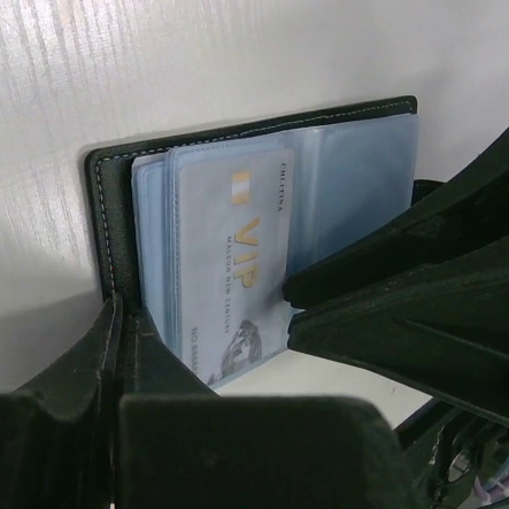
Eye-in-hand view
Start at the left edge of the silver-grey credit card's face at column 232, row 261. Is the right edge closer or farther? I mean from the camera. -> farther
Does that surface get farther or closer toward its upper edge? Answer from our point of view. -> closer
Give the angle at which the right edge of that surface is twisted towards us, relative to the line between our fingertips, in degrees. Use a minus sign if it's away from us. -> -33
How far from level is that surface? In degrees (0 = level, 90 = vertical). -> 3°
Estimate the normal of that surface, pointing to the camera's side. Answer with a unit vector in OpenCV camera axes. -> x=0.71, y=0.26, z=-0.66
